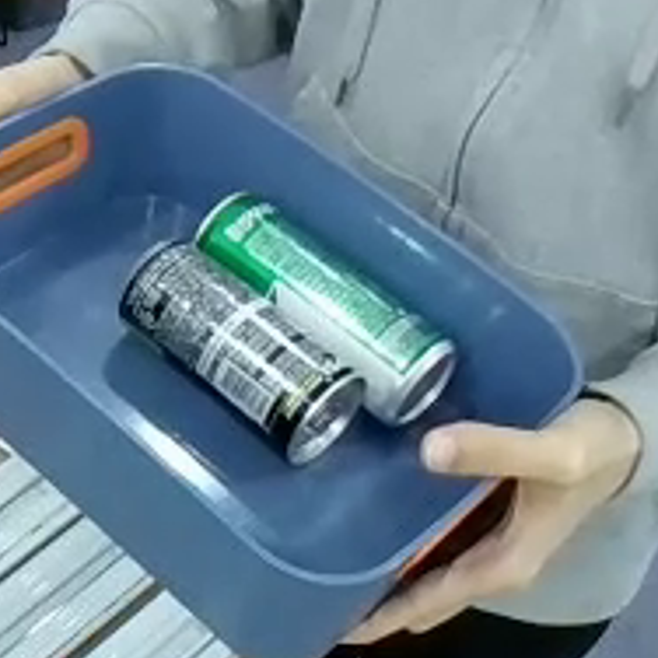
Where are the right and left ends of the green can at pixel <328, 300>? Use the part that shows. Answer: <440, 395> and <212, 209>
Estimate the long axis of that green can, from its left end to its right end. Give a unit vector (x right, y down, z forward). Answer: (0.72, 0.60, -0.34)
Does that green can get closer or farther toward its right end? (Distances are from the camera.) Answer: closer
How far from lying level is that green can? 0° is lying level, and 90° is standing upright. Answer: 3°
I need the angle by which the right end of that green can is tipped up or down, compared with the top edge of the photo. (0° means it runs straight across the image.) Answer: 39° down
